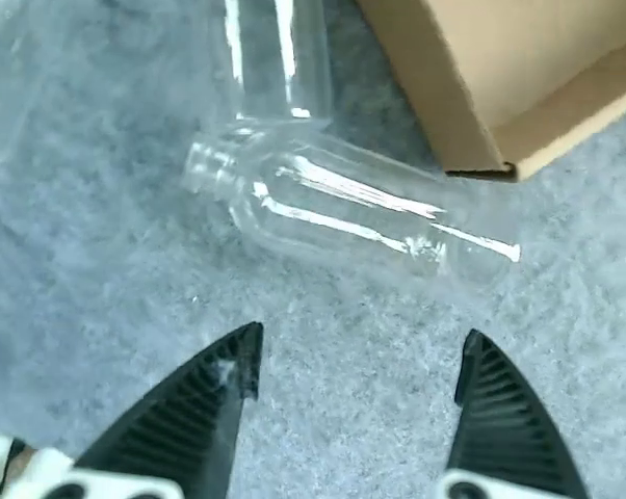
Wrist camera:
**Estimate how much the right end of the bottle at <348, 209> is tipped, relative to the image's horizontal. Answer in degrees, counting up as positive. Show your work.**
Ends: right <519, 260>; left <187, 159>
Result: -17

